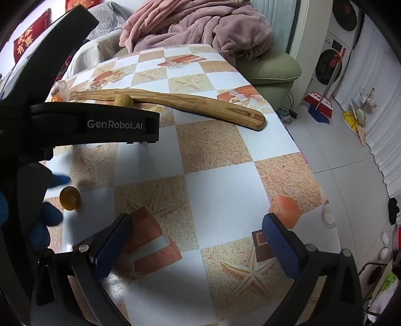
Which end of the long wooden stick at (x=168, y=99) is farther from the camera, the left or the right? Left
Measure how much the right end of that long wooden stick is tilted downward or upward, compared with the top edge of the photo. 8° down
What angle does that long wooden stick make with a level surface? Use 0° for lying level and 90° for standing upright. 1°
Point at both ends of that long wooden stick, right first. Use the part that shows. (x=265, y=123) and (x=70, y=95)
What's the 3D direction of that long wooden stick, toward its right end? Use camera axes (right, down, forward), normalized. x=0.93, y=0.30, z=-0.21
